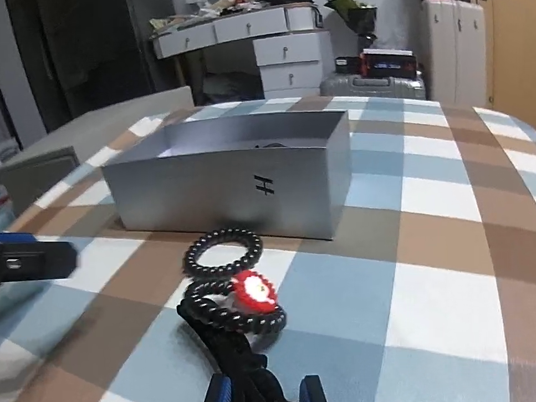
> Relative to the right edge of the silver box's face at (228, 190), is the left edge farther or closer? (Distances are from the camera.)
farther
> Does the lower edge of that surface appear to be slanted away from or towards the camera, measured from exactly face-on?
away
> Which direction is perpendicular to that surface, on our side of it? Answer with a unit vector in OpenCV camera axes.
[-0.33, 0.47, -0.82]
